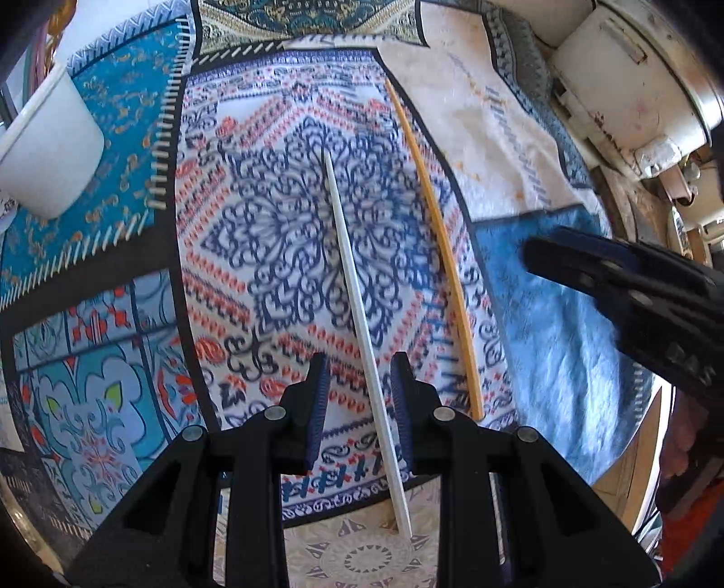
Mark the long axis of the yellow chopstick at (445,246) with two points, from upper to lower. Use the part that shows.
(386,79) and (478,420)
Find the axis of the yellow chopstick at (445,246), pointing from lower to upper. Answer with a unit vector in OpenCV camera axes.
x=-0.19, y=-0.97, z=0.12
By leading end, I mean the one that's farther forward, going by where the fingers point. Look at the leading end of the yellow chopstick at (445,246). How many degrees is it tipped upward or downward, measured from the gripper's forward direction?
67° up.
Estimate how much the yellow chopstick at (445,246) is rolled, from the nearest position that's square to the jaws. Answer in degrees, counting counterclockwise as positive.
12
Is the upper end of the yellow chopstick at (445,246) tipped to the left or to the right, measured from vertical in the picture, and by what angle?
15° left.
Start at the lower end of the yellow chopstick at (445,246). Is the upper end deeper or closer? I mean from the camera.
Deeper.
